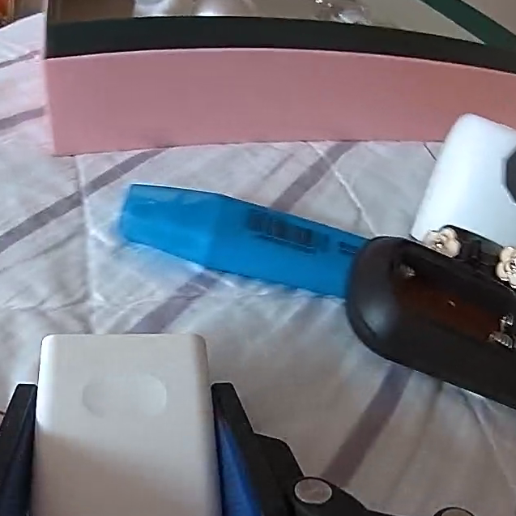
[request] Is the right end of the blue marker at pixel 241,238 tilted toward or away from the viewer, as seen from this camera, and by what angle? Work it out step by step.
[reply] Ends: right 357,272; left 123,206
Axis, left to right (right, down, forward): x=0.96, y=0.27, z=0.08
Result: away from the viewer by 2°
